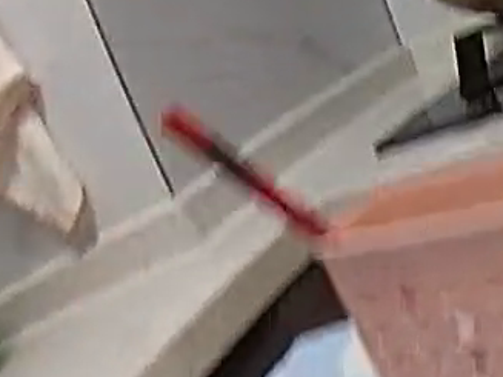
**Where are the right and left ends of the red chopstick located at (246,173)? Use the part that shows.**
(327,237) and (165,111)

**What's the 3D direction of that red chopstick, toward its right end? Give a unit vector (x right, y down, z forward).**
(0.78, 0.62, 0.10)

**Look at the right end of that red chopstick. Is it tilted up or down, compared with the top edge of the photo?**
Down.

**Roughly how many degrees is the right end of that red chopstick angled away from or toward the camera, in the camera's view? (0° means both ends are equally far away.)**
Away from the camera by 5 degrees.

